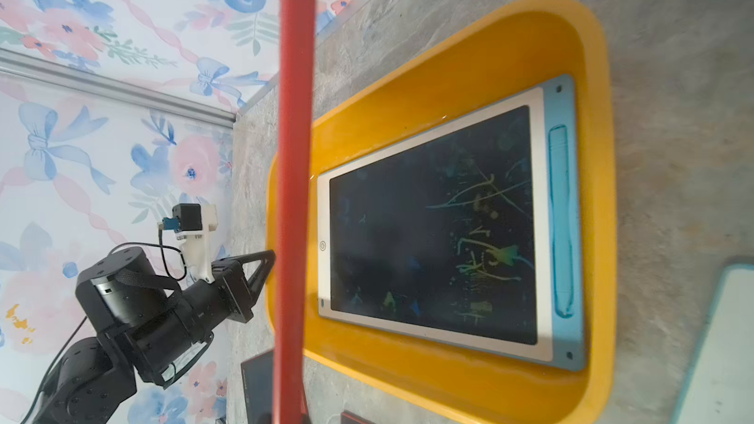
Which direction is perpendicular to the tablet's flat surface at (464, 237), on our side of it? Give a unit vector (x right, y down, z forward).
[-0.68, -0.10, -0.72]
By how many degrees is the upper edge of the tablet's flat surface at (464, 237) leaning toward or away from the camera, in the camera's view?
3 deg away from the camera
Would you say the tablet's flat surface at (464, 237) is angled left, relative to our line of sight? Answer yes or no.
yes
